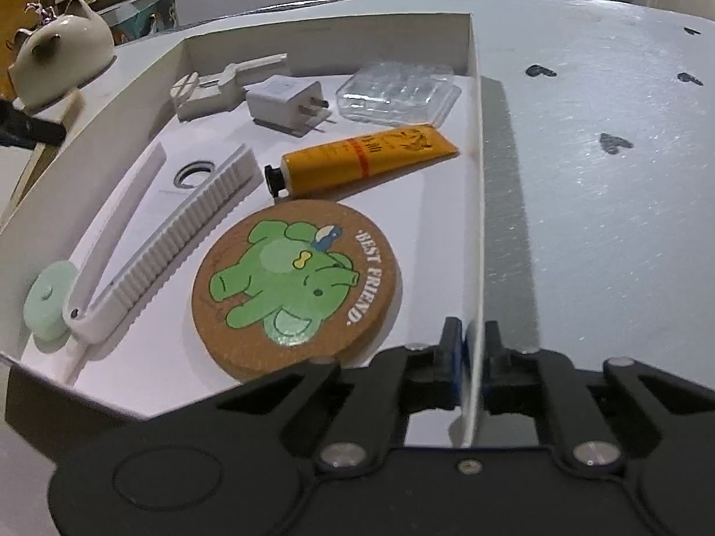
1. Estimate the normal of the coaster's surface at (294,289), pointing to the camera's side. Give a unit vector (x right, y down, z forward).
[-0.15, -0.63, -0.76]
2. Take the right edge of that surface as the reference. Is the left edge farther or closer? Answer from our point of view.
Farther
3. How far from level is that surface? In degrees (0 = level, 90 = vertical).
0°
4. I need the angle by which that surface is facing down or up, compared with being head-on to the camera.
38° up
